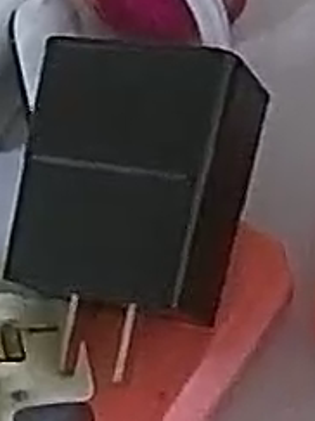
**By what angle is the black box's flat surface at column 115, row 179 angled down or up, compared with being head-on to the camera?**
13° up.

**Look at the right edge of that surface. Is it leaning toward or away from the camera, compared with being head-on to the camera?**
Toward.

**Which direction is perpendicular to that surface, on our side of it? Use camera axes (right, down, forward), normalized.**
(-0.35, -0.18, -0.92)

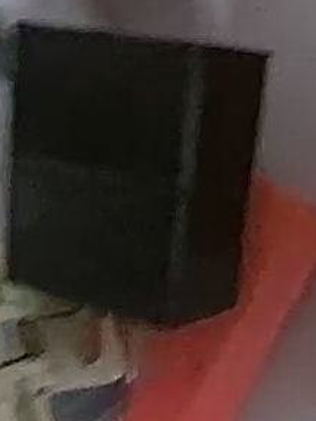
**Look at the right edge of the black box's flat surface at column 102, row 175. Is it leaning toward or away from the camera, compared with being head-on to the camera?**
Toward.

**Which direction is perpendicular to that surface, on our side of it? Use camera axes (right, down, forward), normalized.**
(-0.54, 0.13, -0.83)

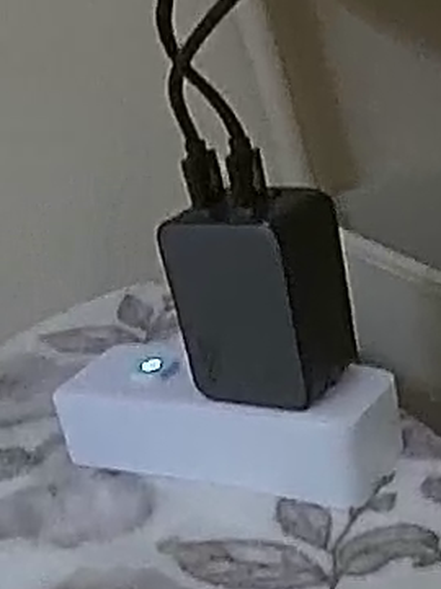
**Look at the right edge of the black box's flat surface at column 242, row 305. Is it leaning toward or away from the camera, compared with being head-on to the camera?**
Toward.

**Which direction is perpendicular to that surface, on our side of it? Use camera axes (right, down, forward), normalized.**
(-0.40, 0.42, -0.82)

